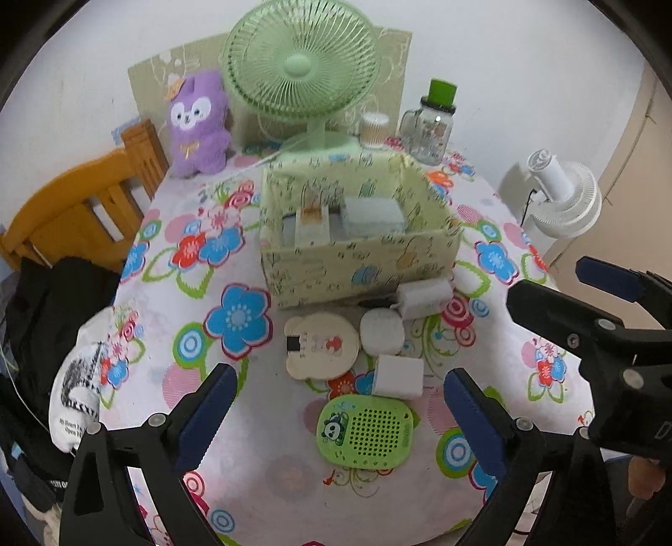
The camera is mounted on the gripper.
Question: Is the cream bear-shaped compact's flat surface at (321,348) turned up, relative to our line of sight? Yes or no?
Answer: Yes

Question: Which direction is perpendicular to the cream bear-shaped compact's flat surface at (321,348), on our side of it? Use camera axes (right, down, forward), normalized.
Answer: x=0.02, y=-0.58, z=-0.82

